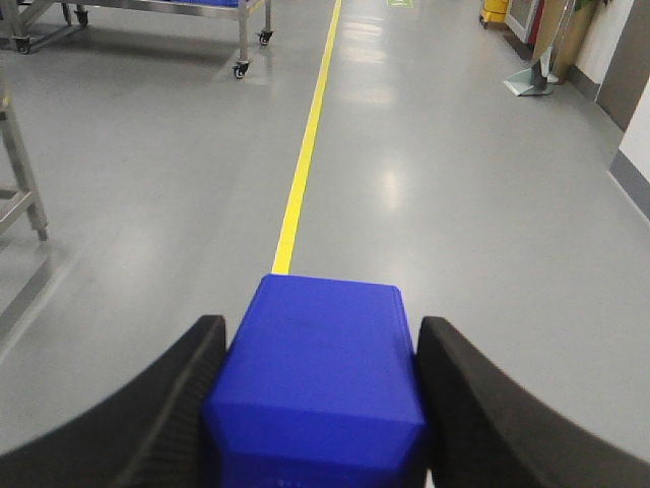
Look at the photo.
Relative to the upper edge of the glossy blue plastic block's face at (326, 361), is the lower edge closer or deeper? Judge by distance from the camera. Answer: closer
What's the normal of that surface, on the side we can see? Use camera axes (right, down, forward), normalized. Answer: (0.07, -0.95, -0.29)
